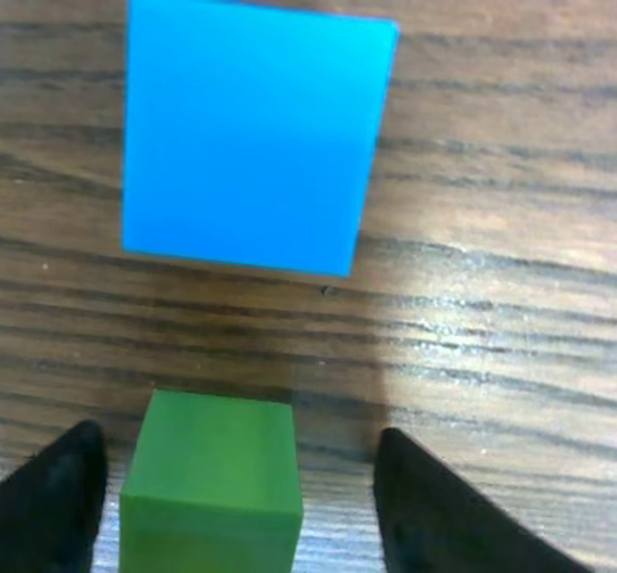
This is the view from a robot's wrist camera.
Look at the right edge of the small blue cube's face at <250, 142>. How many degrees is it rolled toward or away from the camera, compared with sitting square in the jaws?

1 degree toward the camera

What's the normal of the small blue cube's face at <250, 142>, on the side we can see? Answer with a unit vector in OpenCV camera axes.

[0.09, 0.30, -0.95]

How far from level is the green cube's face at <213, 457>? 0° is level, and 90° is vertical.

90 degrees

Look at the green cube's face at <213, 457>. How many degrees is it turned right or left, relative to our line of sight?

10 degrees right

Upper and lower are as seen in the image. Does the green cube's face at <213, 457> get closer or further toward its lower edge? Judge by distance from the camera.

Closer

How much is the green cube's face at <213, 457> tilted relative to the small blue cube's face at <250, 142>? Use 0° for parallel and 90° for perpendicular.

87 degrees

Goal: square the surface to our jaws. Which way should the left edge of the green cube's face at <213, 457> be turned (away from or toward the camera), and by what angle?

Turn it 6 degrees away from the camera

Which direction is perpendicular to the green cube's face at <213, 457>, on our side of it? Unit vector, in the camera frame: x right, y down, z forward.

[0.18, -0.93, -0.33]

